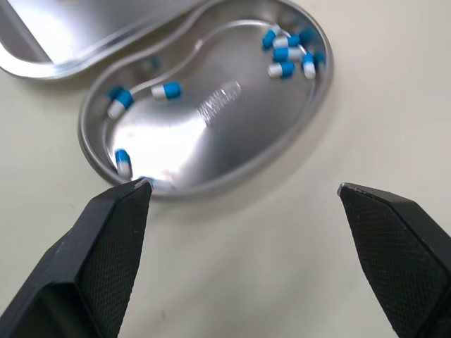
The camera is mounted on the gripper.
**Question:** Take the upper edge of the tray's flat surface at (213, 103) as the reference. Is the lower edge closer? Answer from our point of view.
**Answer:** Yes

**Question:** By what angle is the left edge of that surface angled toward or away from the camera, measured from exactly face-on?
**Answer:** Away by 5°

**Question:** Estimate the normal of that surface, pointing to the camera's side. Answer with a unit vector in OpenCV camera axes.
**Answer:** [-0.03, -0.37, -0.93]

